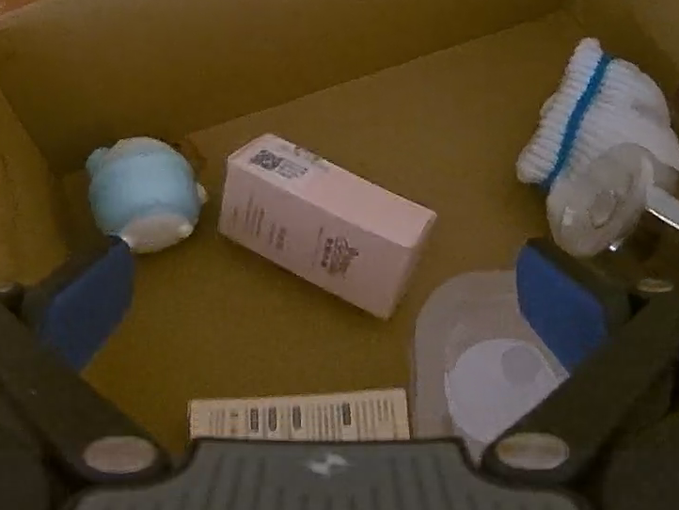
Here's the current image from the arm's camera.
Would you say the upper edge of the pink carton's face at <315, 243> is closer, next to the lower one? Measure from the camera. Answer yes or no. yes
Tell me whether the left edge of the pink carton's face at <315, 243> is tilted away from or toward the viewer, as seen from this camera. away
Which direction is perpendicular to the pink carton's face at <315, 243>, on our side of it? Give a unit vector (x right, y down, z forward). x=-0.41, y=0.49, z=-0.77
